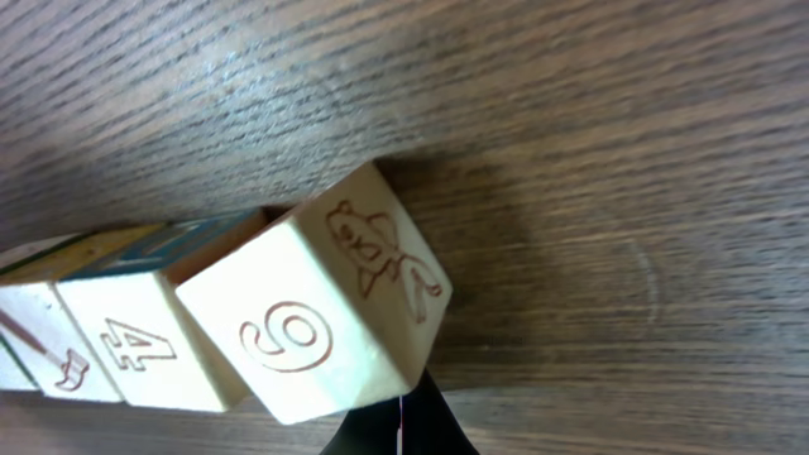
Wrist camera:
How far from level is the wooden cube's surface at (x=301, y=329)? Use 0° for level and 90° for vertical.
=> 4°
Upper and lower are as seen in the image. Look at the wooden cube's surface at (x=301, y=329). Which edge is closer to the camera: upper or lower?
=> the upper edge
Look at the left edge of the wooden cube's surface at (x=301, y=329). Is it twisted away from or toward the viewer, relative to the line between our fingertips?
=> away from the viewer
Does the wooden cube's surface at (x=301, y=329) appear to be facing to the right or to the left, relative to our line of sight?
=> to the left
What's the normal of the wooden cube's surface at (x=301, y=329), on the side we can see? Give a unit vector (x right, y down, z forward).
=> (-0.24, 0.36, -0.90)
